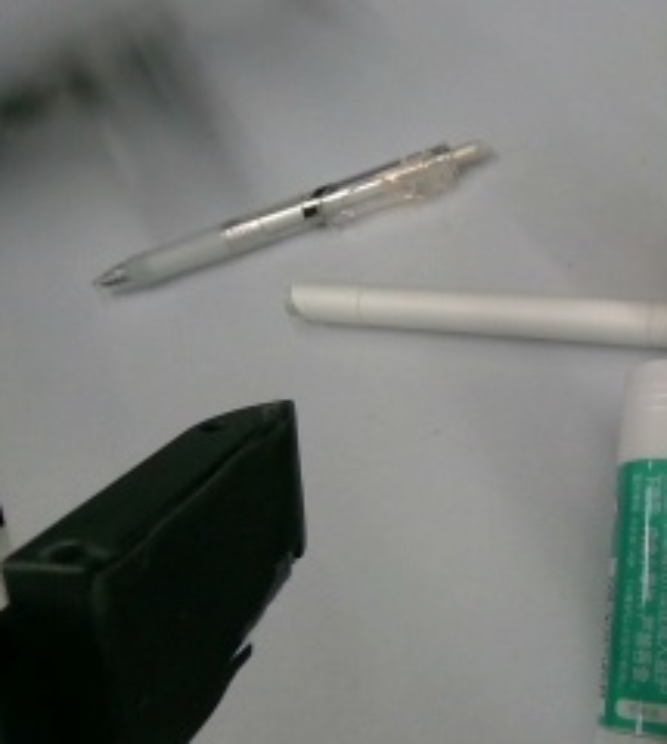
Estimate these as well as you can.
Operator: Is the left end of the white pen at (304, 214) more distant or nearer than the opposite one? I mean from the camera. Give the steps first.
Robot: Ends: left (96, 286); right (487, 152)
Axis, right to left (right, down, forward): [-0.87, 0.29, 0.39]
Result: More distant.
